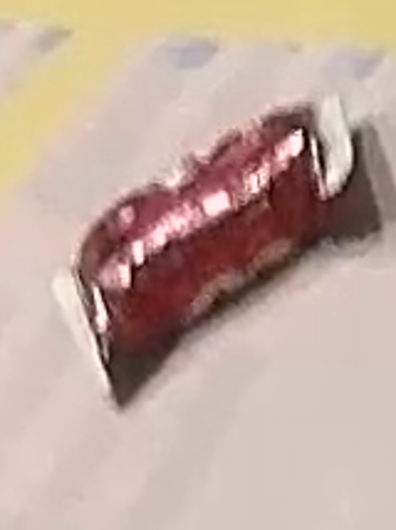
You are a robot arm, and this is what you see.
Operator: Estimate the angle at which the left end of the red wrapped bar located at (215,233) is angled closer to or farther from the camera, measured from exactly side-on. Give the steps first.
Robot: Ends: left (74,339); right (361,130)
Axis, right to left (right, down, forward): [-0.82, 0.56, 0.06]
Result: 2° farther from the camera
